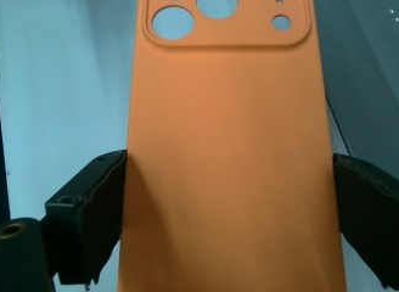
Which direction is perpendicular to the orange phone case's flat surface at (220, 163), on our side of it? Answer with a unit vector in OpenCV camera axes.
(-0.04, -0.17, -0.99)
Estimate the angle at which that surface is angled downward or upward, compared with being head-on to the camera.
6° up.
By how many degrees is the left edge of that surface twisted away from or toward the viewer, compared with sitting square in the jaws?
3° away.
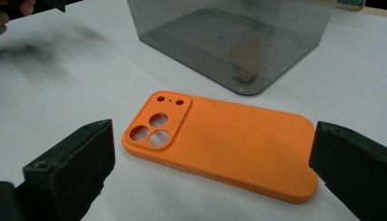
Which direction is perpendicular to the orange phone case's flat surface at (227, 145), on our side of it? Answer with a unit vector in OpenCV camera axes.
(-0.06, -0.67, -0.74)
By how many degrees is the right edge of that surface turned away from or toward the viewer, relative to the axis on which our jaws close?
5° toward.
